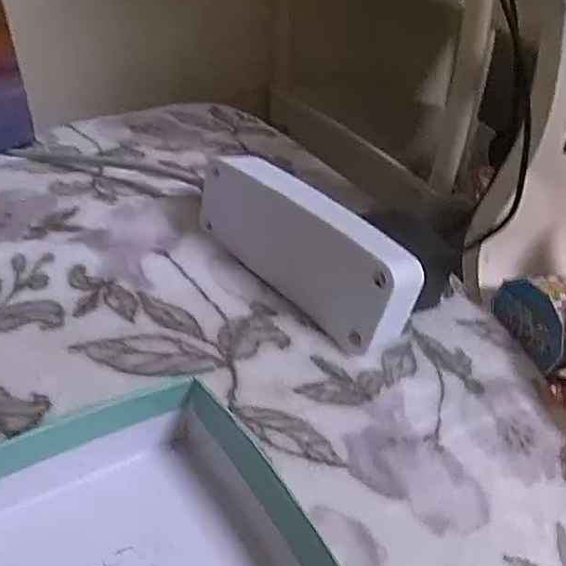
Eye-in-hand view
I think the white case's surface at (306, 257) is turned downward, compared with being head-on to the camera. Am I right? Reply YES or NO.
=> YES
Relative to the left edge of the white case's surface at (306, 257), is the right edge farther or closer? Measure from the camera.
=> Closer
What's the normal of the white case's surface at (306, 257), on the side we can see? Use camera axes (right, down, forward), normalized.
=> (-0.65, 0.17, -0.74)
